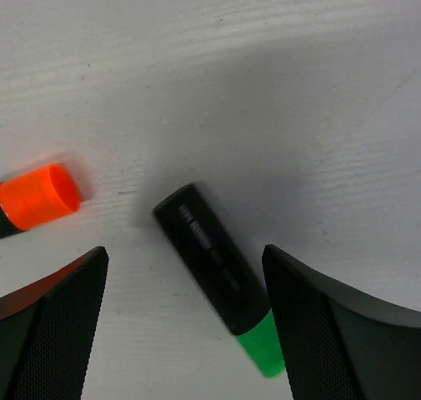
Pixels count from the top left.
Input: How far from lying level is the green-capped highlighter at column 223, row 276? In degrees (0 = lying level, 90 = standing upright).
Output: 5 deg
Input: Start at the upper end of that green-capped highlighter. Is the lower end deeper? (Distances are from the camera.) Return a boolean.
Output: true
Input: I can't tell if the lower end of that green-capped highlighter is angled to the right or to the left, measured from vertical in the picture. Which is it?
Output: right
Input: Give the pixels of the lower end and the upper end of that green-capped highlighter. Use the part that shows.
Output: column 282, row 371 and column 172, row 194
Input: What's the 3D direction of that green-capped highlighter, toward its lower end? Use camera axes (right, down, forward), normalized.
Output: [0.51, 0.84, 0.18]
